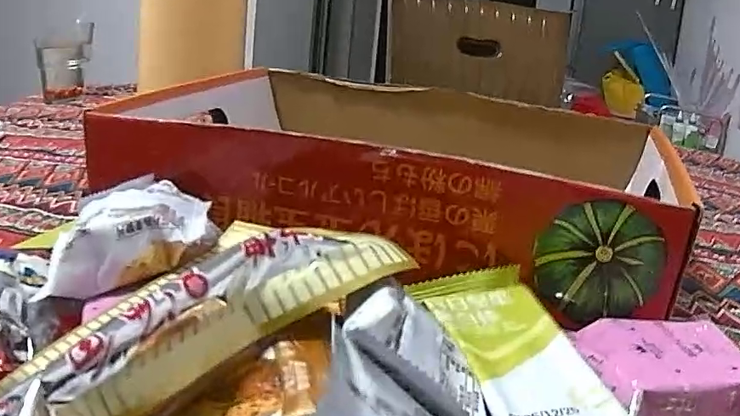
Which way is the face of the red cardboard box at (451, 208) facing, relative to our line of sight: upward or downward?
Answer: Down
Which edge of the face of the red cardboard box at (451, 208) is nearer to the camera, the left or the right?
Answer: Right
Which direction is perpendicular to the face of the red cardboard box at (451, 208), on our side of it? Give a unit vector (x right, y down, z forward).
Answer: (-0.34, 0.32, -0.89)
